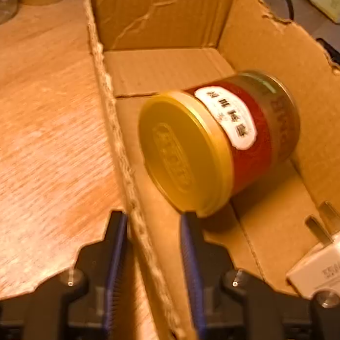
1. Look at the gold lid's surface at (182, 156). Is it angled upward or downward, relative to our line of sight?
down
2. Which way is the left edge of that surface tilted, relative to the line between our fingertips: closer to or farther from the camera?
farther
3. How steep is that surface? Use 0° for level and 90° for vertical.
89 degrees
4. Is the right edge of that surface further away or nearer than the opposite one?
nearer
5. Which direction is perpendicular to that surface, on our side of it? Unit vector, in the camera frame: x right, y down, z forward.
[-0.75, 0.38, -0.54]
